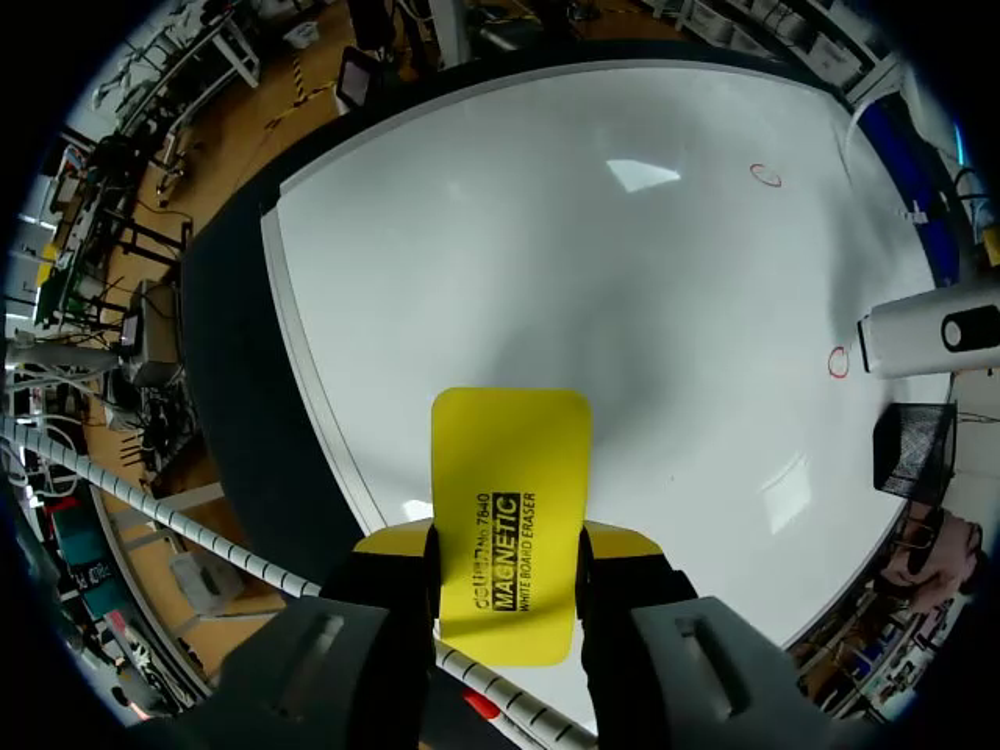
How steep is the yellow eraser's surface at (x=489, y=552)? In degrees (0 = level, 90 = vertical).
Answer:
2°
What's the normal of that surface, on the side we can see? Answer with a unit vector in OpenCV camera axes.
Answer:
[-0.03, -0.07, -1.00]
